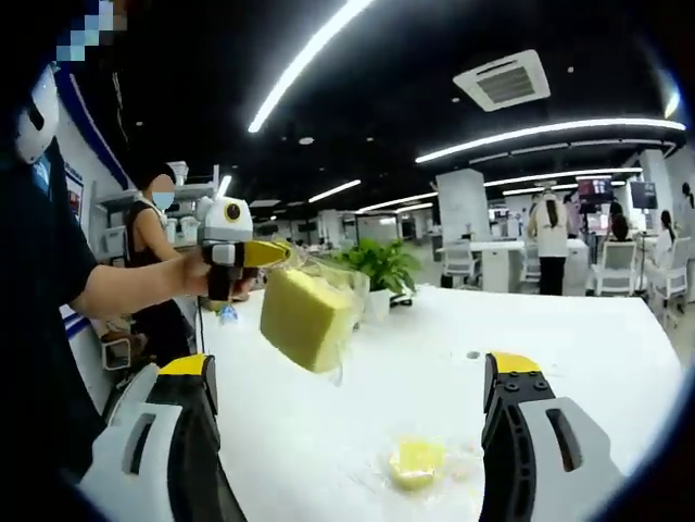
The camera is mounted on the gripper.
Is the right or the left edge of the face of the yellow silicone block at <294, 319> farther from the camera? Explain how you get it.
Normal (right, down, forward): x=-0.51, y=-0.13, z=-0.85
Result: The left edge.
